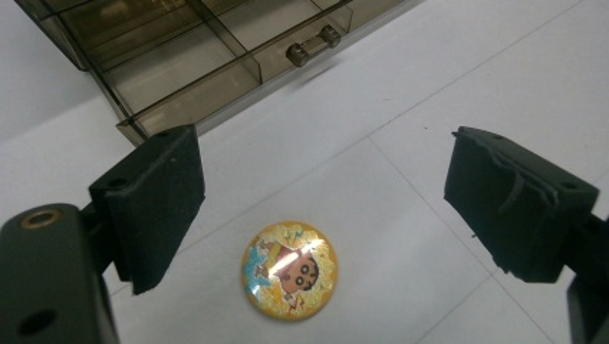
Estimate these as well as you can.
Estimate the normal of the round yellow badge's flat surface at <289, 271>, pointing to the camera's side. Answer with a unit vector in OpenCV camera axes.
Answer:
(0.02, -0.42, -0.91)
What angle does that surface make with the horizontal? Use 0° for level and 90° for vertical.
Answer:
1 deg
